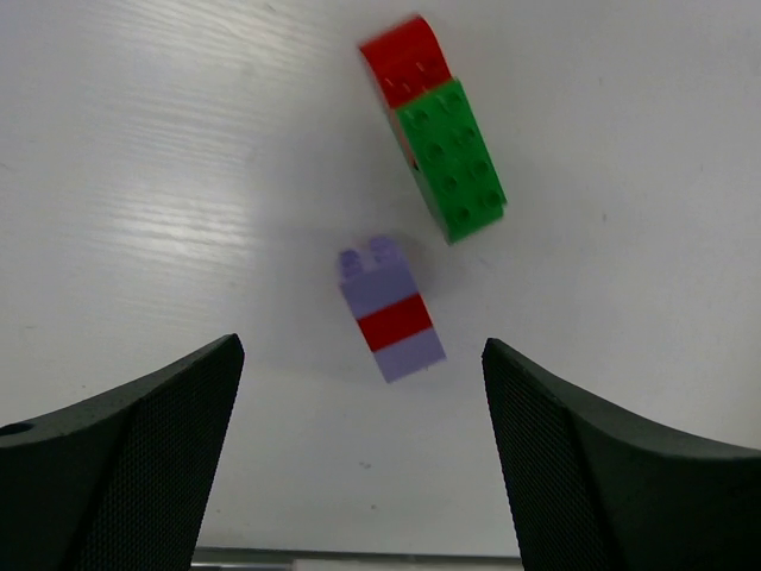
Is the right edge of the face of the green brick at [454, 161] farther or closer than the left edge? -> Farther
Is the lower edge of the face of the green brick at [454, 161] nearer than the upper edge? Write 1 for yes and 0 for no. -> 0
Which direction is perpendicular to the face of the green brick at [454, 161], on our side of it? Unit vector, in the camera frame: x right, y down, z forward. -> x=0.16, y=0.40, z=-0.90
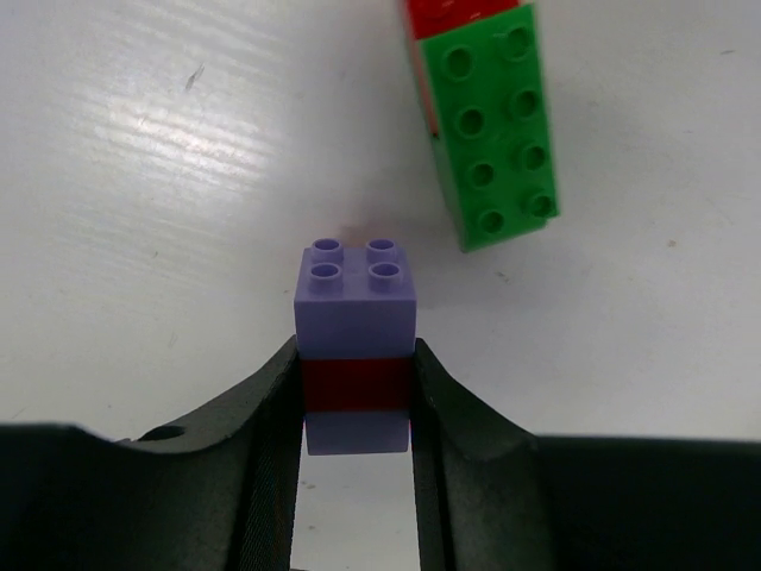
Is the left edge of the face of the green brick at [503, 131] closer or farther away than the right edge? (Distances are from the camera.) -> Closer
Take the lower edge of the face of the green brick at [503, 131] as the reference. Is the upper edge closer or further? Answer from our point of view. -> Closer
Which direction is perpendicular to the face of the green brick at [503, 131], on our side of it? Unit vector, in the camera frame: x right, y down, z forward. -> x=0.12, y=0.51, z=-0.85
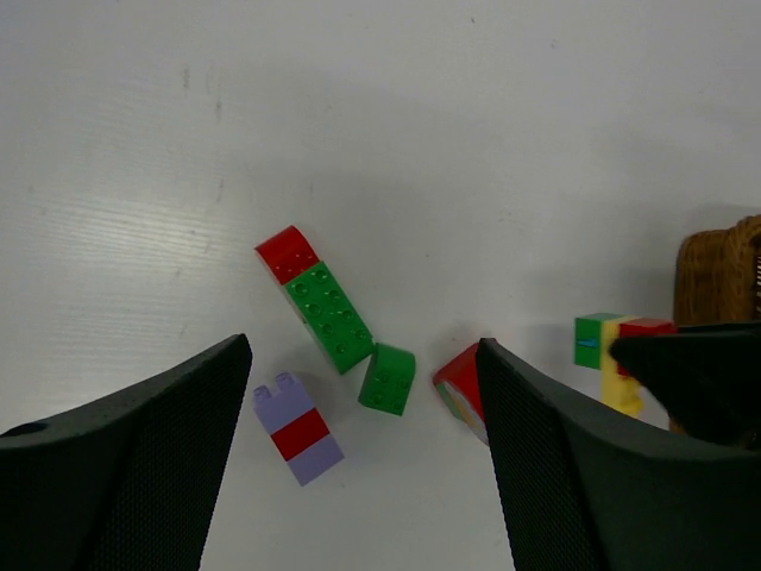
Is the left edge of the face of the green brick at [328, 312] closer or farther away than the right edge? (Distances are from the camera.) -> Closer
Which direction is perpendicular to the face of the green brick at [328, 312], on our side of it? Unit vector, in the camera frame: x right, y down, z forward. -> x=0.30, y=-0.01, z=-0.95
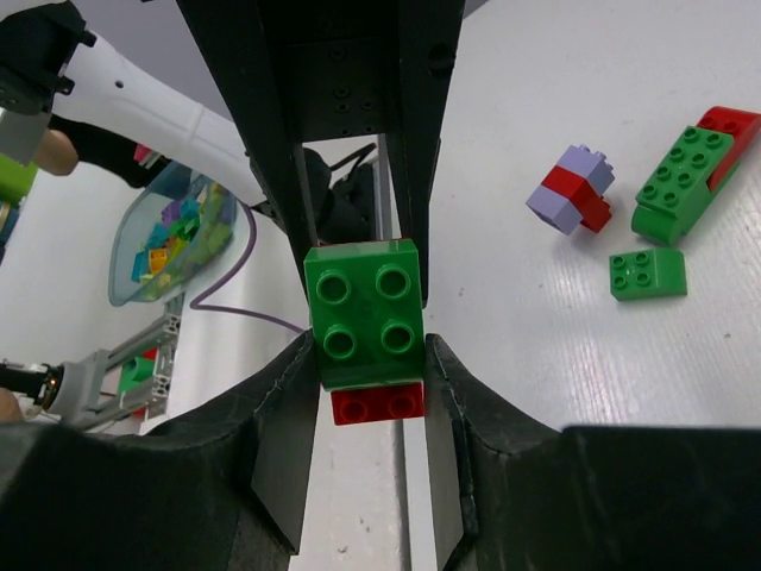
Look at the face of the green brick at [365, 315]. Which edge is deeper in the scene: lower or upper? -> The lower edge
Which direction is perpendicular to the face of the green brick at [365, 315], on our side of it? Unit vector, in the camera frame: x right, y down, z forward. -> x=0.01, y=0.25, z=-0.97
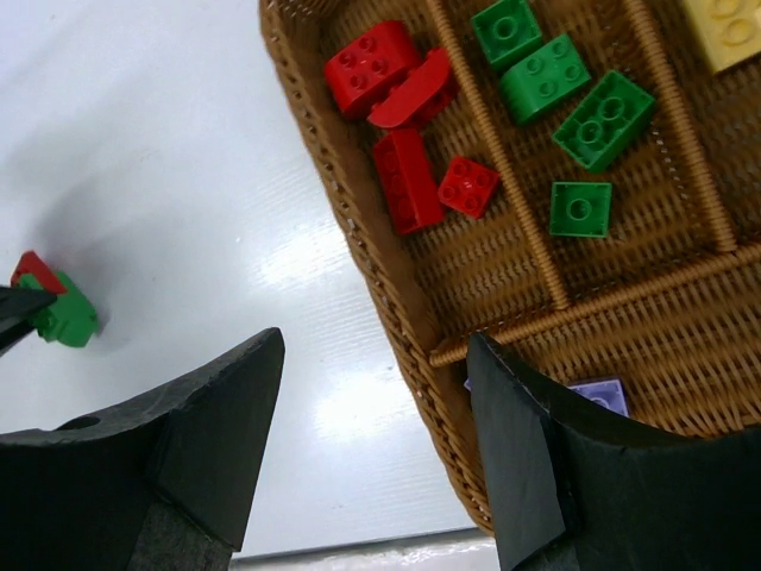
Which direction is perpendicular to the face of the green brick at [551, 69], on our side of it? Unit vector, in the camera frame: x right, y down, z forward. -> x=-0.32, y=0.09, z=-0.94
